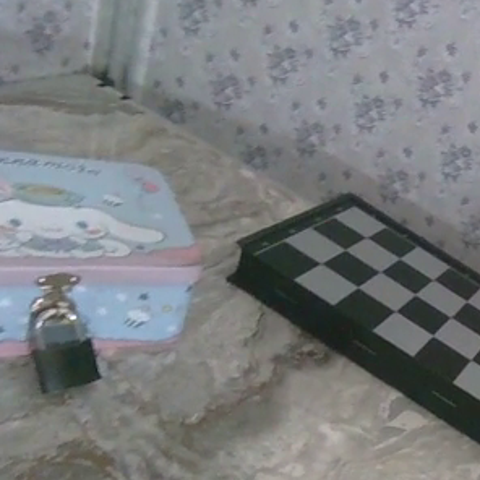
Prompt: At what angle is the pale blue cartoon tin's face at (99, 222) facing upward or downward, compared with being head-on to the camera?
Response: Upward by 55°

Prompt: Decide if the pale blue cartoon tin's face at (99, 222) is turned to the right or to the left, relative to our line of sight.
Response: To the right

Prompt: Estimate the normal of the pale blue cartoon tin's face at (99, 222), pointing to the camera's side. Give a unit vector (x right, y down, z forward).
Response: [0.23, -0.80, -0.56]

